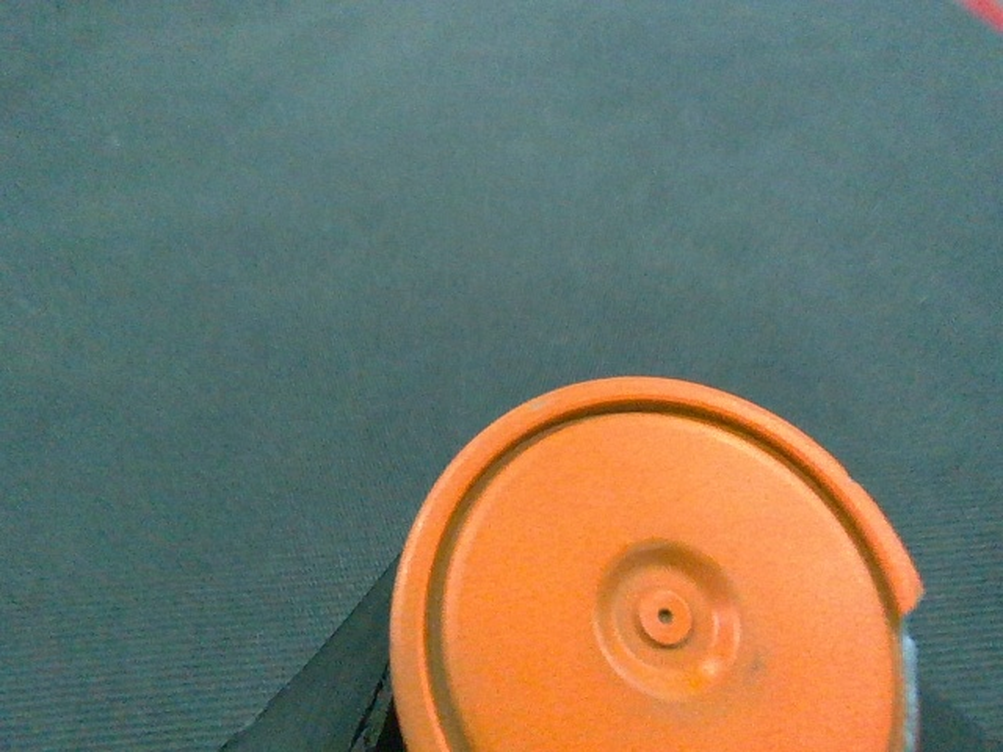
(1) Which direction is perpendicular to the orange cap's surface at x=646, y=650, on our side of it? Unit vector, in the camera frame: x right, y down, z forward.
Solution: [-0.03, -0.26, -0.96]
